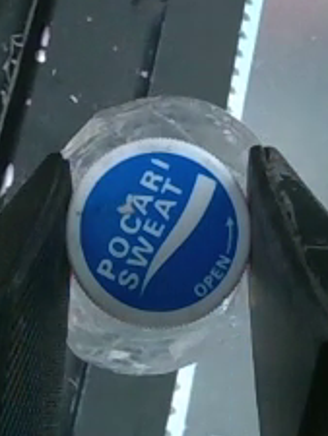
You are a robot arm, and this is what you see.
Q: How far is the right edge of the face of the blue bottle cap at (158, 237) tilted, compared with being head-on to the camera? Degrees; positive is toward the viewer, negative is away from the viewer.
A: -1
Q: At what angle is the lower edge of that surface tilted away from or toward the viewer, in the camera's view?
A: 1° away from the viewer
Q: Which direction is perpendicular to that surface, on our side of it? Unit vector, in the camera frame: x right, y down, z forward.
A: x=0.02, y=0.00, z=-1.00
